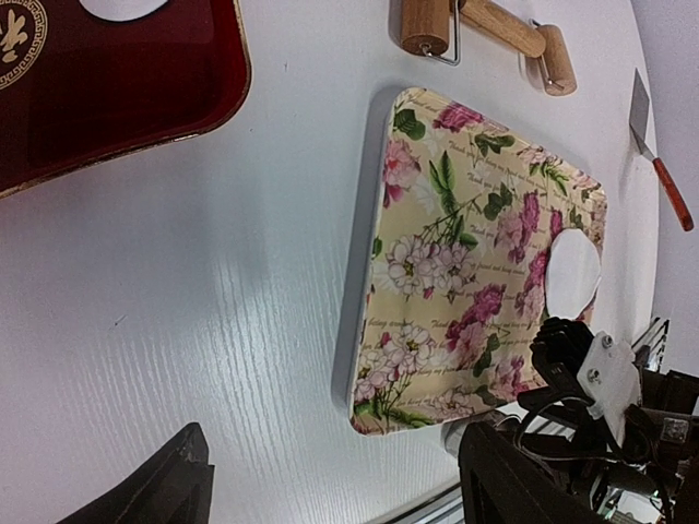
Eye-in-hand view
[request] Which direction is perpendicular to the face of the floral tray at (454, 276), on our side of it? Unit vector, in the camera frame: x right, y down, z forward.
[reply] x=0.48, y=0.12, z=-0.87
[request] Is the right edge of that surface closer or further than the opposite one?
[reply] Further.
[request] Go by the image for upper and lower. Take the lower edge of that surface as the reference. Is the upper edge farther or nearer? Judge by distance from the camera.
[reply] Nearer.
